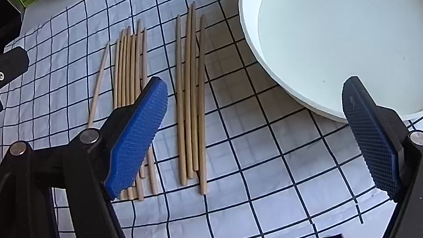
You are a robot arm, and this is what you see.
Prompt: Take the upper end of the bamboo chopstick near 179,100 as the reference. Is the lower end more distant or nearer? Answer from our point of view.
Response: Nearer

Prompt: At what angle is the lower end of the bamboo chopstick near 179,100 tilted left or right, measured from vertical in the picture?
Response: Right by 2°

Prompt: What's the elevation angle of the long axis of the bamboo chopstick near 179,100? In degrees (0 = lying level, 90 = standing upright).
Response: 0°

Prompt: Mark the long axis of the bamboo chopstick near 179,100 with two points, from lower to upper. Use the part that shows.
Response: 185,185 and 179,15

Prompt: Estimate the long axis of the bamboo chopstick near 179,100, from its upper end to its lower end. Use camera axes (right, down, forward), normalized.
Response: (0.07, 0.96, -0.28)

